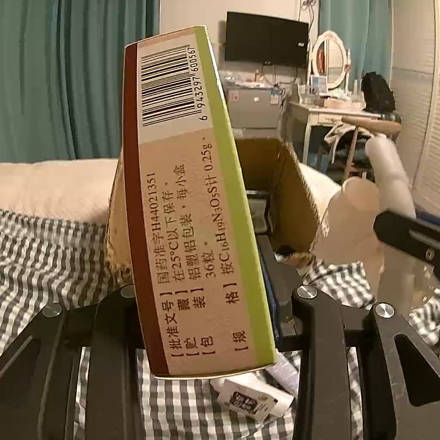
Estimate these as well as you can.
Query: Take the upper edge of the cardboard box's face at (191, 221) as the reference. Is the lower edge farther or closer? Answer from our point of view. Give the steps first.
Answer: Normal (right, down, forward): (-0.11, -0.18, -0.98)
Result: closer
